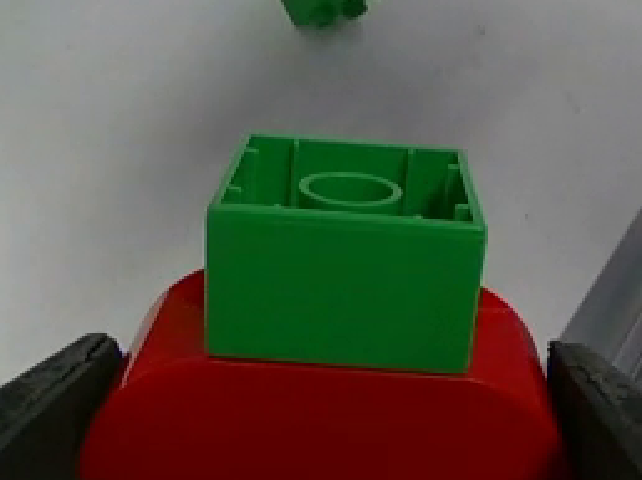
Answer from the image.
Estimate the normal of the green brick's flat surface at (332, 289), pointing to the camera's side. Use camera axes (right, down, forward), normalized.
(-0.06, 0.32, -0.94)

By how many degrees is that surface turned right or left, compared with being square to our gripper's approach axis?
0°

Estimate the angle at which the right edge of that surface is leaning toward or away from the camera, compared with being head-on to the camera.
3° toward the camera

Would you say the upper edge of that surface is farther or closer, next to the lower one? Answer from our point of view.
closer

